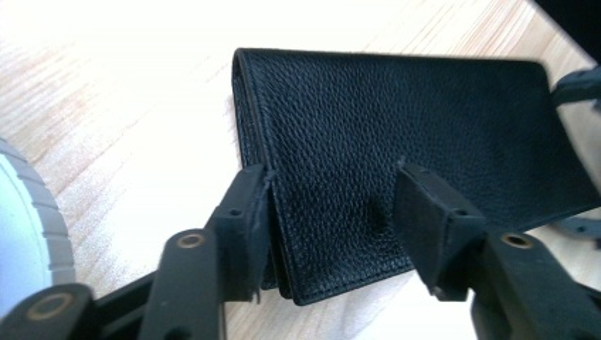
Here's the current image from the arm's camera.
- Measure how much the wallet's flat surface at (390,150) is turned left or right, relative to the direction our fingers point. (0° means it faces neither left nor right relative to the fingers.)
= Right by 22 degrees.
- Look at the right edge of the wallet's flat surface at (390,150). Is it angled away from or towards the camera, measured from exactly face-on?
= Away from the camera.
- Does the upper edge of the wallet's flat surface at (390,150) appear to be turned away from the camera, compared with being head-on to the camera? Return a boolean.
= True
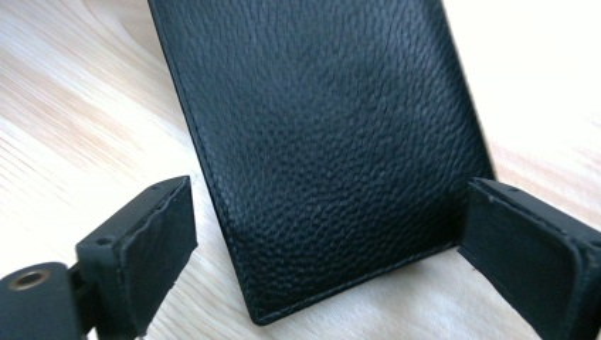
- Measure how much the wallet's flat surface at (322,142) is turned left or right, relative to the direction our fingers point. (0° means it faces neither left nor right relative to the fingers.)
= Right by 3 degrees.
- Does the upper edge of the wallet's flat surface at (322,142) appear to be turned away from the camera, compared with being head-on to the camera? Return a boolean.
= True
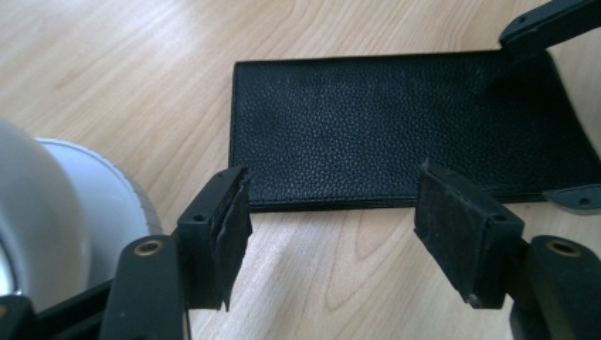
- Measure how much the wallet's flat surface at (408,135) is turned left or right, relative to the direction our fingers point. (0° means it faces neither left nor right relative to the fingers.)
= Left by 1 degree.
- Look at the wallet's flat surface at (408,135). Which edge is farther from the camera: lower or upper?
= The upper edge.
